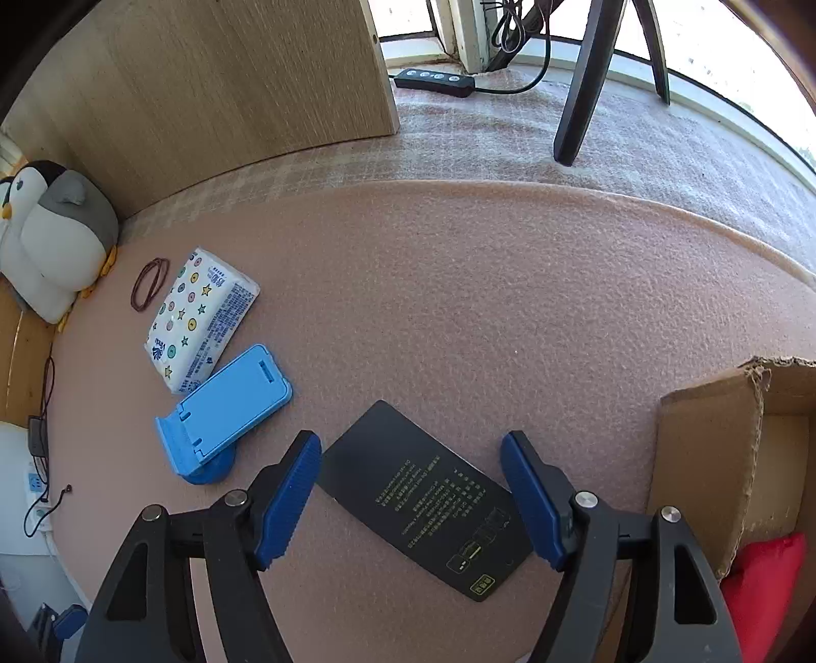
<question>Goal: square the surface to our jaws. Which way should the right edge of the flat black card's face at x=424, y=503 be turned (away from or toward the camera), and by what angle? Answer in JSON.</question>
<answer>{"turn": "away", "degrees": 12}</answer>
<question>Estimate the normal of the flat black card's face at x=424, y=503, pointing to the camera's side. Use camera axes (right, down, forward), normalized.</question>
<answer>x=-0.21, y=-0.31, z=-0.93</answer>
